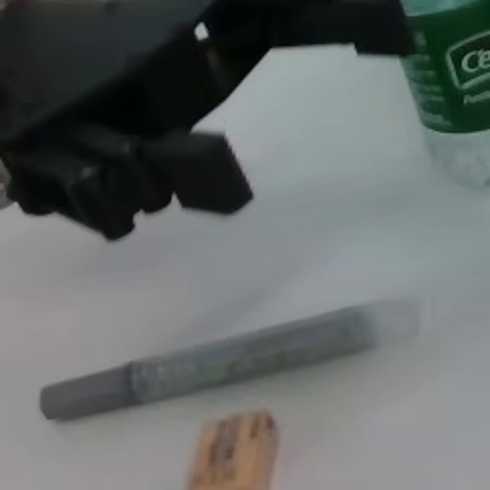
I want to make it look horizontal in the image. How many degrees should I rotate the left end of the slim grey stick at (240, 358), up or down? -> turn it 14° up
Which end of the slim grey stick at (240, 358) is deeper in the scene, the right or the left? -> left
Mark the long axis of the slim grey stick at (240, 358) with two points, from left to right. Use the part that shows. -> (40, 405) and (421, 314)
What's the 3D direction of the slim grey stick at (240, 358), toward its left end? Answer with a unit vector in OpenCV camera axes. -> x=-0.94, y=0.20, z=0.28
